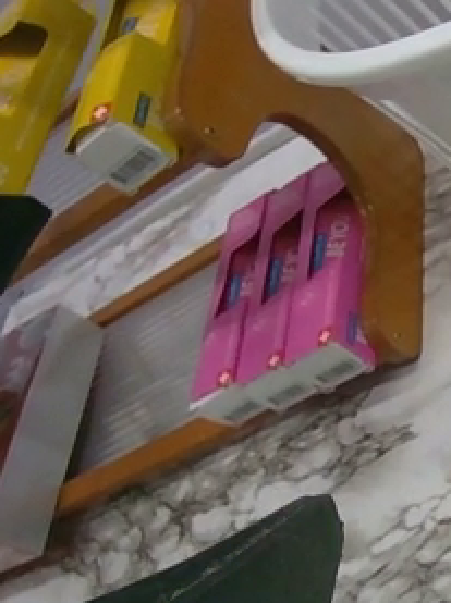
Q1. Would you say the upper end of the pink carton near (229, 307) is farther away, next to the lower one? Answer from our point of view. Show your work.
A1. Ends: upper (251, 193); lower (208, 420)
Axis, lower to upper (right, down, forward): x=0.15, y=-0.73, z=0.67
Result: yes

